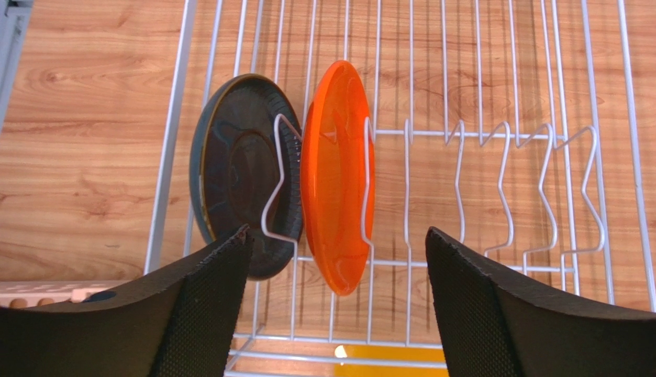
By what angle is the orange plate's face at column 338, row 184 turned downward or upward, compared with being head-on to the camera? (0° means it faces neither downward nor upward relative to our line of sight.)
up by 3°
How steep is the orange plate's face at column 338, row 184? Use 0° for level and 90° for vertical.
74°
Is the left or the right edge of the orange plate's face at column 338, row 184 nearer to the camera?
left
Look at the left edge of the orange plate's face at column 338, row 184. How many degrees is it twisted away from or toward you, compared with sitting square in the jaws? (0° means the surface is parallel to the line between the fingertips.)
toward by 73°
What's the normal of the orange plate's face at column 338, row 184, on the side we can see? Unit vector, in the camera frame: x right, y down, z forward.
x=0.94, y=-0.01, z=-0.33
